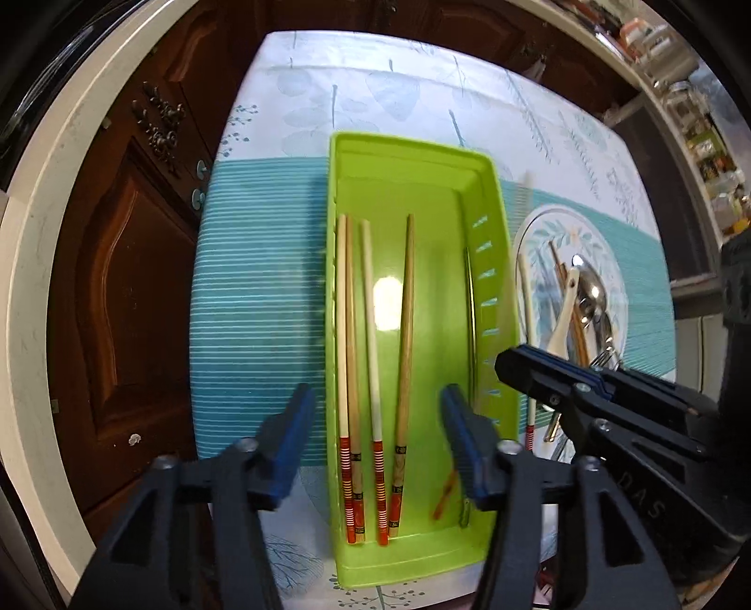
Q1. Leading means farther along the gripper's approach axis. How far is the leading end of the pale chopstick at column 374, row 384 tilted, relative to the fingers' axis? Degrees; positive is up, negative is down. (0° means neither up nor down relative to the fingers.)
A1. 68

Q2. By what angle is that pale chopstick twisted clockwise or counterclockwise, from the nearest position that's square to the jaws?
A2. 4 degrees counterclockwise

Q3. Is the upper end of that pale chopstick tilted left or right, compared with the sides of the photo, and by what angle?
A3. 3 degrees left

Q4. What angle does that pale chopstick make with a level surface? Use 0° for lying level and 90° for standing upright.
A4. 0 degrees

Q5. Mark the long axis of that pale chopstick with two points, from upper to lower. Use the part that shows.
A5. column 364, row 220 and column 384, row 545

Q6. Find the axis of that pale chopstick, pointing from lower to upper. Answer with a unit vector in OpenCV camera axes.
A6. (-0.06, -0.99, 0.16)

